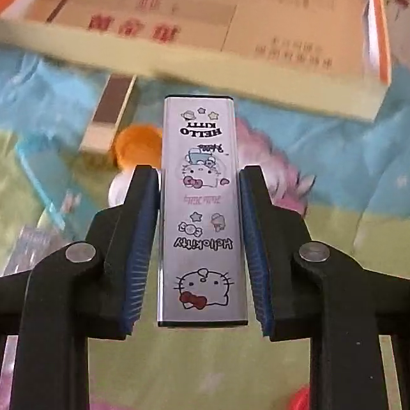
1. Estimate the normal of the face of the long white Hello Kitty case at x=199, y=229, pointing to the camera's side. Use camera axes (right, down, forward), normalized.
[0.00, -0.36, -0.93]
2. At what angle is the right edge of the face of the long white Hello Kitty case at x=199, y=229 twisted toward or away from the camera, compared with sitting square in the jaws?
1 deg toward the camera
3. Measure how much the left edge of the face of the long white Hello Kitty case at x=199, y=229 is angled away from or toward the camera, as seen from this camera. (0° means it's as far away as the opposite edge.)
1 deg away from the camera
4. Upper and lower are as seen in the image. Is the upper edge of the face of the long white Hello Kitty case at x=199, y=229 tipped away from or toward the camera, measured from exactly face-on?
Away from the camera
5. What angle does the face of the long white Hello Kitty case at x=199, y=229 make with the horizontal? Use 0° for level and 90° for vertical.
6 deg
